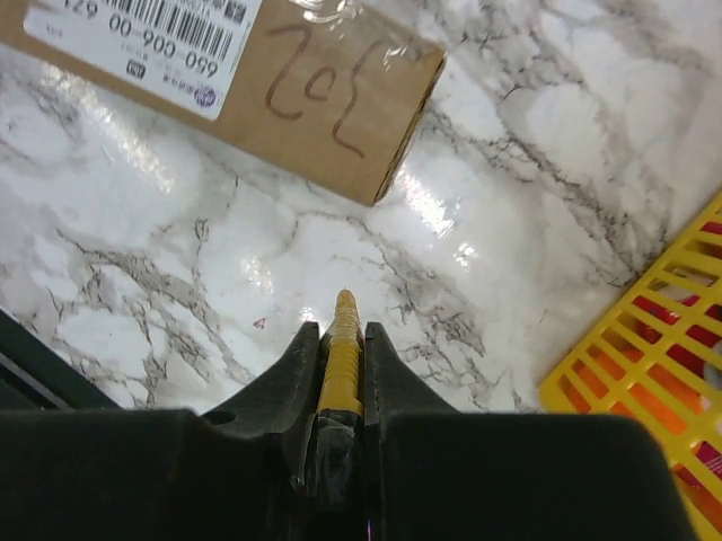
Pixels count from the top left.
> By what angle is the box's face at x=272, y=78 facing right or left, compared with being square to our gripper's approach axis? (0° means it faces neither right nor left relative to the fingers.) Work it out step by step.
Normal (right, down, forward): x=0.10, y=0.30, z=-0.95
Fingers: x=0.00, y=-0.76, z=0.65
Result: 7° right
